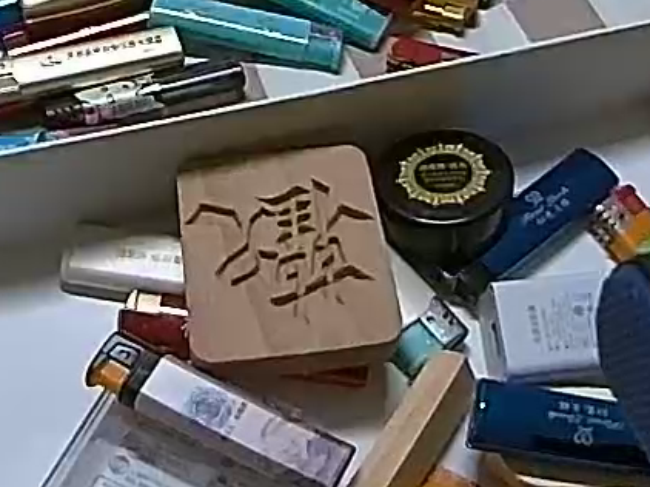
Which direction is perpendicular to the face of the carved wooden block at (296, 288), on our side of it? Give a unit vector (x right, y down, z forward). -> (0.07, -0.51, -0.86)
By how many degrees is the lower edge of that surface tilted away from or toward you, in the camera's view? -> 28 degrees toward
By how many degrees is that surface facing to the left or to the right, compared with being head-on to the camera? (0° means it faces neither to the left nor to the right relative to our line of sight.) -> 3 degrees right
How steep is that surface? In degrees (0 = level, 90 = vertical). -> 3 degrees
